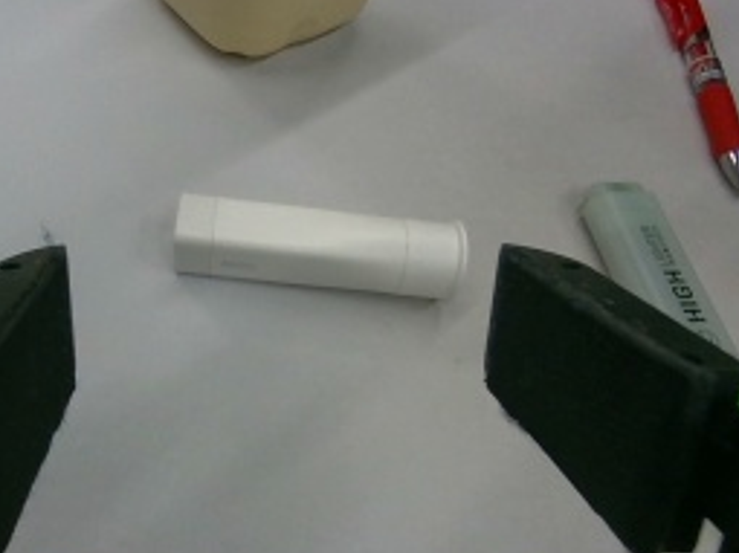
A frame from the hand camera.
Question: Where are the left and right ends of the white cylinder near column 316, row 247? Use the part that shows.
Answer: column 175, row 235 and column 465, row 261

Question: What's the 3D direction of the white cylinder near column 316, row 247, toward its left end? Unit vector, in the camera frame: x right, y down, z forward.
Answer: (-0.98, -0.09, -0.18)

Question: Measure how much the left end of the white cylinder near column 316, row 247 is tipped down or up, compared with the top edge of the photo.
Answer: 5 deg up

